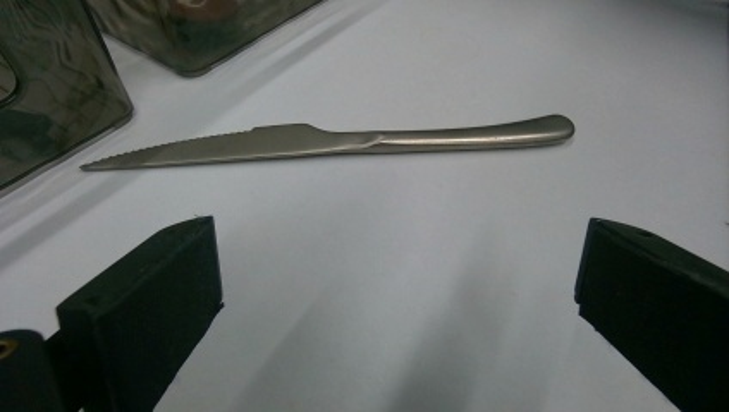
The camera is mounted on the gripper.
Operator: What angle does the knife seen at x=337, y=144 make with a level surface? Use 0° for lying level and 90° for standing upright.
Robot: 1 deg
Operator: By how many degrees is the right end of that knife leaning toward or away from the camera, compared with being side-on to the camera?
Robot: 7 deg away from the camera
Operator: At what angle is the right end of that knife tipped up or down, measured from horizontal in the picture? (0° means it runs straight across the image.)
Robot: 3 deg up
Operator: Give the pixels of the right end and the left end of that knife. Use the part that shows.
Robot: x=575, y=132 and x=79, y=157
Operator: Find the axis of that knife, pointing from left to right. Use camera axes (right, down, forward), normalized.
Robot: x=0.99, y=-0.07, z=0.15
